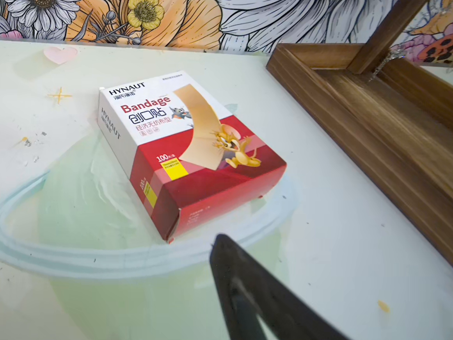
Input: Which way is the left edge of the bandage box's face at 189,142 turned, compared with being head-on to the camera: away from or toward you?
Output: Toward me.
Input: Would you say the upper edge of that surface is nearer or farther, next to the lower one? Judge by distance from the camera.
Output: Farther.
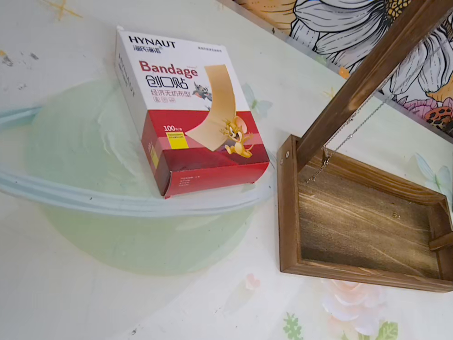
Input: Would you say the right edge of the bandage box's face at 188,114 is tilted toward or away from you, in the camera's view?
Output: Away from me.
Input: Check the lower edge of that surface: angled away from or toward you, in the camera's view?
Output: Toward me.
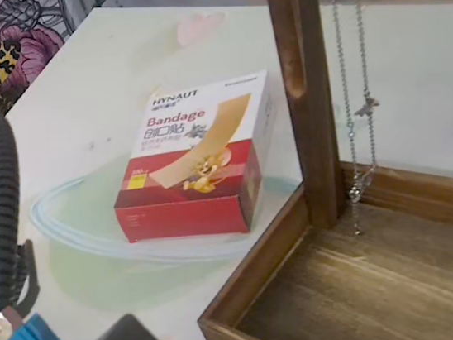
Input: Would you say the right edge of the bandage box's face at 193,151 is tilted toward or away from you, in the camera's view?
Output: Toward me.
